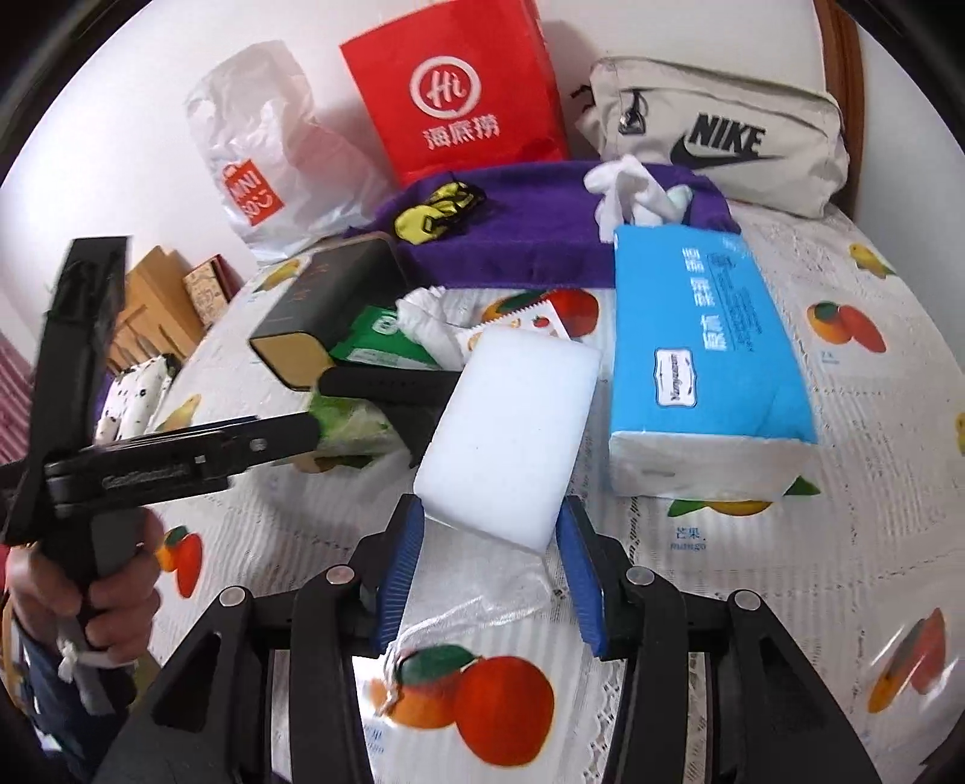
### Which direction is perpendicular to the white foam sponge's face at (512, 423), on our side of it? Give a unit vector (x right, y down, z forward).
[-0.17, -0.57, -0.80]

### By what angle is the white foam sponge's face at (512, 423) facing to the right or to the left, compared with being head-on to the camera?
to the left by 7°

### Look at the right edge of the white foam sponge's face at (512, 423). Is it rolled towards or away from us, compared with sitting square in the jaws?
towards us

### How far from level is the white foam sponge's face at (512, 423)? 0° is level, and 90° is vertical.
6°

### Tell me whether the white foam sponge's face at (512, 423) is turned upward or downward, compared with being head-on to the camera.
upward

